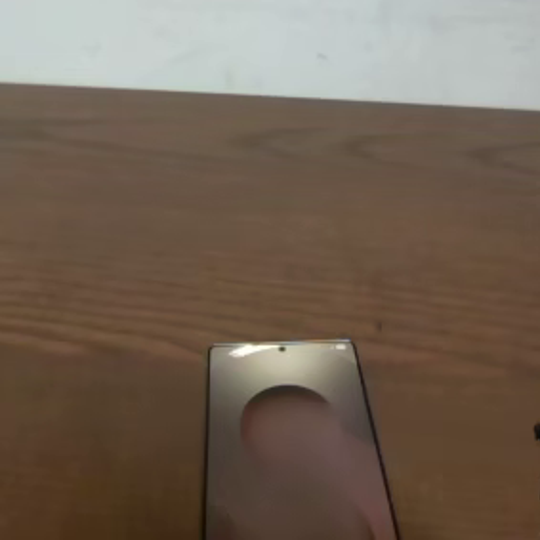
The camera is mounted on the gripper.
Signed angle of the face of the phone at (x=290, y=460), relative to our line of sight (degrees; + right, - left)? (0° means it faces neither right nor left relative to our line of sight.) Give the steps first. Normal (right, down, forward): [0.04, -0.78, -0.63]
Result: 4
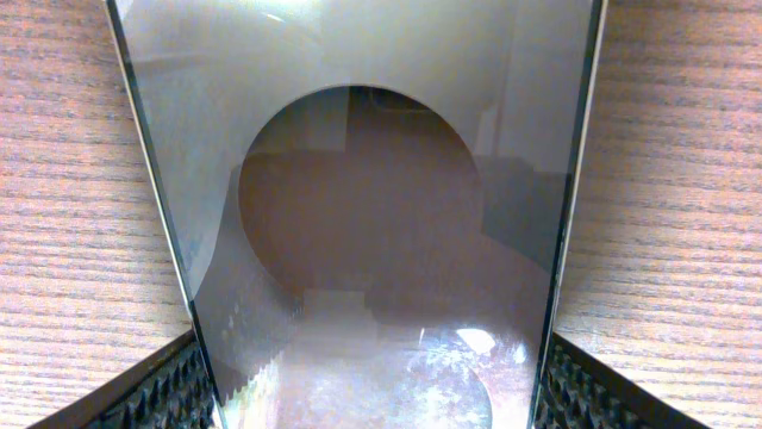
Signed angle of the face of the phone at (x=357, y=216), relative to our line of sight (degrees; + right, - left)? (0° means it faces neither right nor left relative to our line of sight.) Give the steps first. Normal (right, down, forward): [-0.01, 0.35, -0.94]
Result: -4
